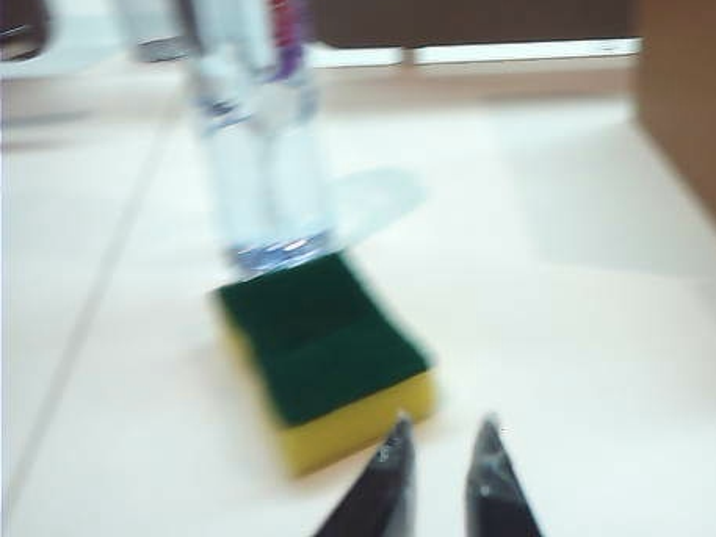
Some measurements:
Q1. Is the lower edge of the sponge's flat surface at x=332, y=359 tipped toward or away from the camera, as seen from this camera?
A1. Toward

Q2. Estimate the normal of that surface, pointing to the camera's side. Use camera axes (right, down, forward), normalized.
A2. (-0.07, -0.80, -0.59)

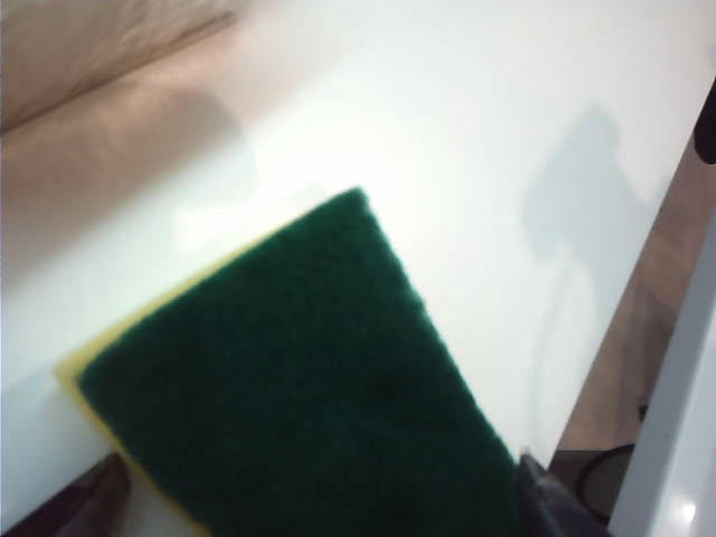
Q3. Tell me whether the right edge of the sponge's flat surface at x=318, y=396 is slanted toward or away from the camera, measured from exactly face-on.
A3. Away

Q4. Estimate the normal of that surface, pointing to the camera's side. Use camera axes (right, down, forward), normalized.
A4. (0.48, -0.23, -0.85)

